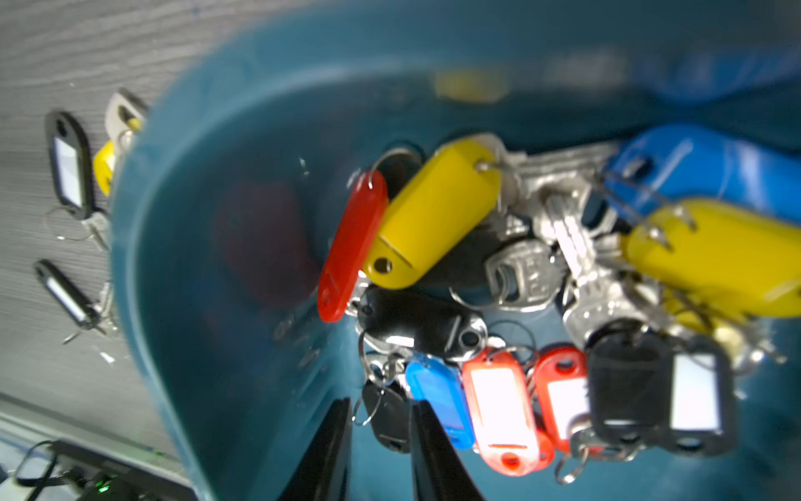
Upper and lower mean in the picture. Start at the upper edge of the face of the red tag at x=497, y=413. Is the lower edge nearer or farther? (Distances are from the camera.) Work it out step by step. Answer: Normal (right, down, forward): x=-0.19, y=0.30, z=-0.93
Result: farther
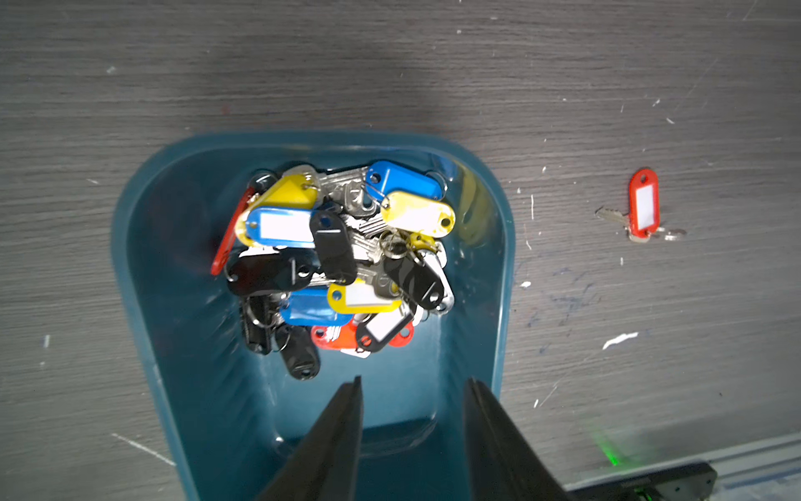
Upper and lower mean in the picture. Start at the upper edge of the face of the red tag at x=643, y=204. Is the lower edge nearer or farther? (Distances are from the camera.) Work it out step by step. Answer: Normal (right, down, forward): x=0.12, y=0.30, z=-0.95
Result: farther
